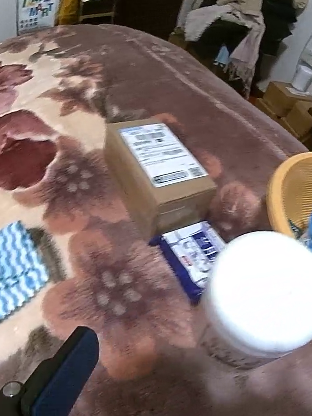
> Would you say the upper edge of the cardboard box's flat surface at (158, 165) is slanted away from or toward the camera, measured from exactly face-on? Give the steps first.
Normal (right, down, forward): x=0.14, y=-0.65, z=-0.75
Result: away
